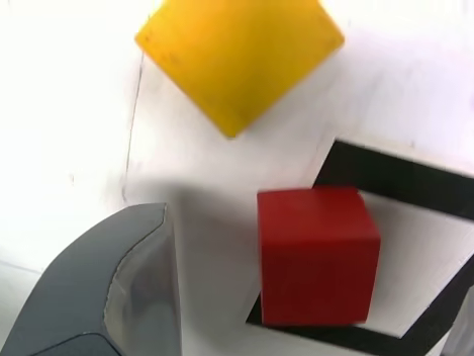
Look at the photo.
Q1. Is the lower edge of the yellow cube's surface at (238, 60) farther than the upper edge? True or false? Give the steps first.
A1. Normal (right, down, forward): x=0.01, y=0.43, z=-0.90
Result: true

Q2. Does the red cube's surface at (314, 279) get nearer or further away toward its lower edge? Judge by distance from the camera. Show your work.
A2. Normal (right, down, forward): x=0.03, y=0.39, z=-0.92
Result: further away

